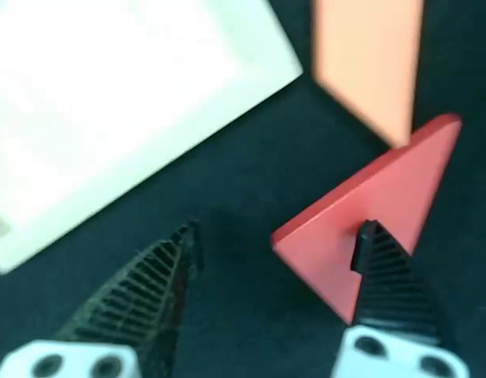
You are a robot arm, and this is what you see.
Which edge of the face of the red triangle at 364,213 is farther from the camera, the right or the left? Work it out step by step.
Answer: Normal (right, down, forward): x=0.08, y=0.45, z=-0.89
Result: The right edge.
